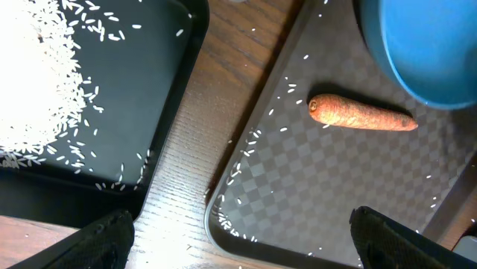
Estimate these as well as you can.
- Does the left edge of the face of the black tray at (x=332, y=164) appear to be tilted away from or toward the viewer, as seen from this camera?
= toward the viewer
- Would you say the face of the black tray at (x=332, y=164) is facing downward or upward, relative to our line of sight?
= downward
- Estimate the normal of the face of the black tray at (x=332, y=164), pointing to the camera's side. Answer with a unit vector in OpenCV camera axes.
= (0.21, 0.27, -0.94)
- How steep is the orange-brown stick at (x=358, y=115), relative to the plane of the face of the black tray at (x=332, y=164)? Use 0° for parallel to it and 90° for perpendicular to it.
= 5 deg
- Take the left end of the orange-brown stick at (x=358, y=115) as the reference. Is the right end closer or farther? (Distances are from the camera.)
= farther
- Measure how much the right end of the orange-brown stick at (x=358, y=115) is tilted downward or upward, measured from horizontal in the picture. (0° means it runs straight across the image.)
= downward by 11 deg
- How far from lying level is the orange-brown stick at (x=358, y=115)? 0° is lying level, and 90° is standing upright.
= 5 deg
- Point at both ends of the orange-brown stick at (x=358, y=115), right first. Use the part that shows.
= (x=416, y=127) and (x=308, y=106)
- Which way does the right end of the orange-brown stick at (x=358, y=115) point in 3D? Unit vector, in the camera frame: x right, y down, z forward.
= (0.94, 0.12, 0.33)
